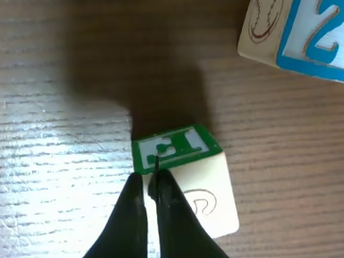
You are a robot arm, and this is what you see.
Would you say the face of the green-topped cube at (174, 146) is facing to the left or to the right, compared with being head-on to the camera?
to the left
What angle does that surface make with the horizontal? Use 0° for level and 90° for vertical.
86°
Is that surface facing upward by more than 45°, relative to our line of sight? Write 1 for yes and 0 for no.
1
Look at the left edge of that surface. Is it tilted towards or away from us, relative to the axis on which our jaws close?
away from us
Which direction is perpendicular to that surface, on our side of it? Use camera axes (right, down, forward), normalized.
x=-0.15, y=-0.88, z=-0.44
